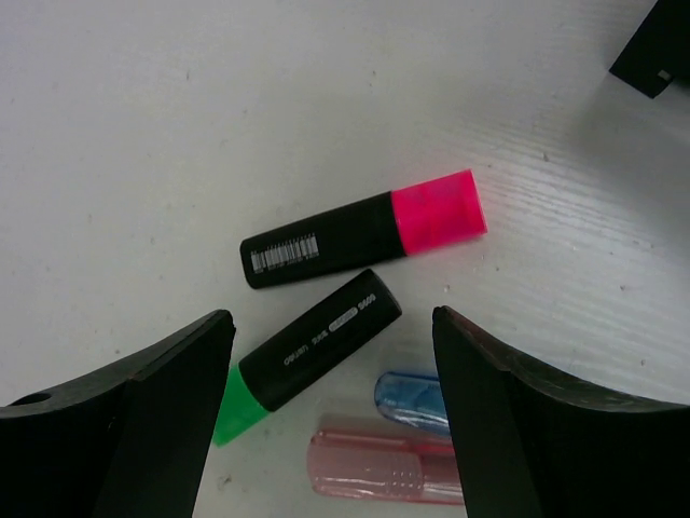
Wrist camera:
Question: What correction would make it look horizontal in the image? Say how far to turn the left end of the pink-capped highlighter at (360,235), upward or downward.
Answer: turn it upward by 16°

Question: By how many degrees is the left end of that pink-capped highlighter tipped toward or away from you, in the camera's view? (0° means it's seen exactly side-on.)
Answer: away from me by 17°

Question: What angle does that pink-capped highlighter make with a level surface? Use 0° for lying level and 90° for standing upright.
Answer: 3°

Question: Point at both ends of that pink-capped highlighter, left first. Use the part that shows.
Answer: (243,269) and (479,200)

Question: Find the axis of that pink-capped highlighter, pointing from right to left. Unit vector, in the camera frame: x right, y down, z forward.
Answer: [-0.91, 0.25, 0.32]

